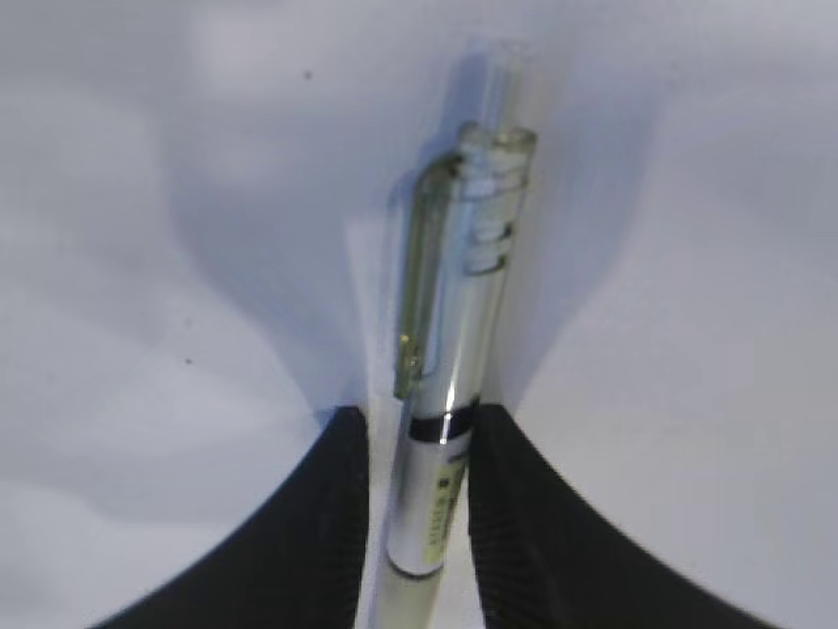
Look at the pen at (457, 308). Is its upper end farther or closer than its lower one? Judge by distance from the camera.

closer

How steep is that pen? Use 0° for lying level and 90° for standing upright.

5 deg

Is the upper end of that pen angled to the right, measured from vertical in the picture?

yes

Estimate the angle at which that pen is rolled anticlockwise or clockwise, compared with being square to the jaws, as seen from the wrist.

clockwise by 8 deg

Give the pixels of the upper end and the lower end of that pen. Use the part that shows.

(506, 44) and (409, 576)

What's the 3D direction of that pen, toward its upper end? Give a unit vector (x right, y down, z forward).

[0.14, -0.89, -0.44]

